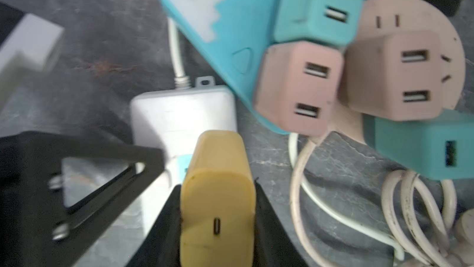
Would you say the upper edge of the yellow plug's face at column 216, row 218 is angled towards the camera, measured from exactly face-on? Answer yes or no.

Yes.

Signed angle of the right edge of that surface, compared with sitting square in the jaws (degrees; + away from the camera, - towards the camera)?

-1

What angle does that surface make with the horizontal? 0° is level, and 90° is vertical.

1 deg.

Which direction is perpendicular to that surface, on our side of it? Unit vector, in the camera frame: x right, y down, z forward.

x=0.09, y=0.27, z=-0.96

